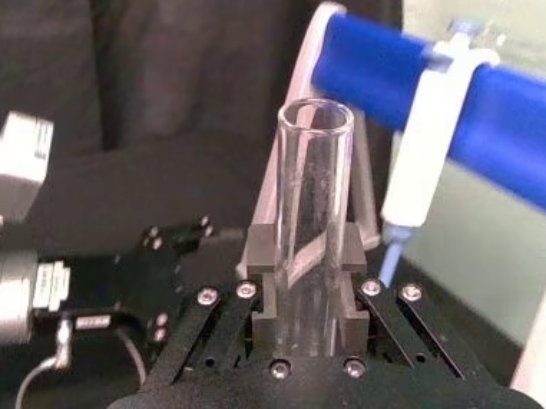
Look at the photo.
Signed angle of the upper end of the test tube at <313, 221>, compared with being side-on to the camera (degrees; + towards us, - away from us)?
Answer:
35
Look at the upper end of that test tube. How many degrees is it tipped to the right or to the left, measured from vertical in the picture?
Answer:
4 degrees to the right
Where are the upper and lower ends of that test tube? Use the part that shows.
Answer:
<322, 99> and <304, 357>
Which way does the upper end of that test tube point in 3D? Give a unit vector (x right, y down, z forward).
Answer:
x=0.04, y=-0.85, z=-0.53
